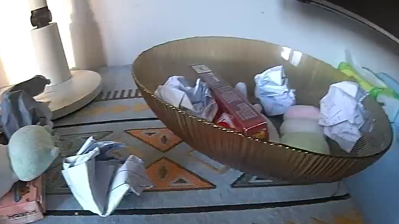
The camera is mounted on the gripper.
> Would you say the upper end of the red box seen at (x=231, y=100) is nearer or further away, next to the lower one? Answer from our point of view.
Further away.
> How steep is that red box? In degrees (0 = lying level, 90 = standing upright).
0 degrees.
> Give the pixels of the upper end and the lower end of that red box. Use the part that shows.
(x=193, y=62) and (x=265, y=141)
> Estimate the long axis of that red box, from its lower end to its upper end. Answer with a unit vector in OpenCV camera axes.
[-0.32, -0.49, 0.81]
